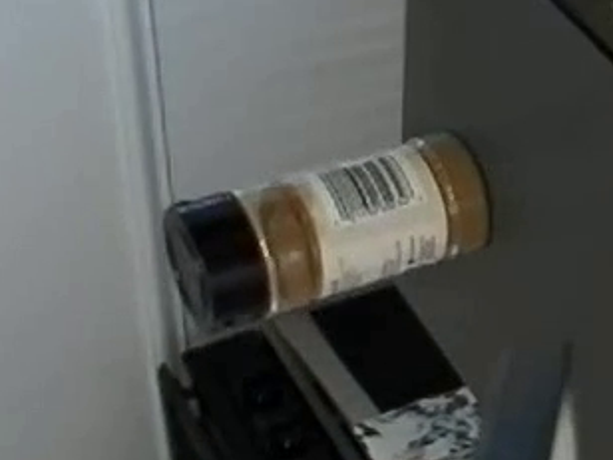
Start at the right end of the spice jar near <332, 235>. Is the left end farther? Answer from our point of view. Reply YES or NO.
NO
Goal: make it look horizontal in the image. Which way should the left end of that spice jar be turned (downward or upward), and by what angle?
Turn it 18° up
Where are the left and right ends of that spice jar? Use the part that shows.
<169, 289> and <487, 184>
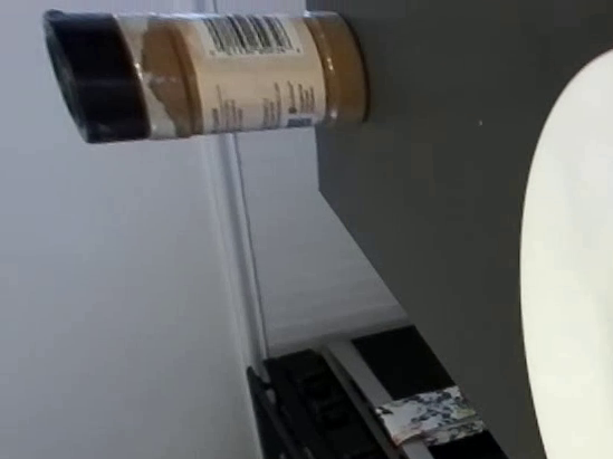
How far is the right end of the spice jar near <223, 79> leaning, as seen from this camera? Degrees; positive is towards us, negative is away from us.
-10
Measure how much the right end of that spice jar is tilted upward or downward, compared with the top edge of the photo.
3° up
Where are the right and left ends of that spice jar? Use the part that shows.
<366, 70> and <58, 88>
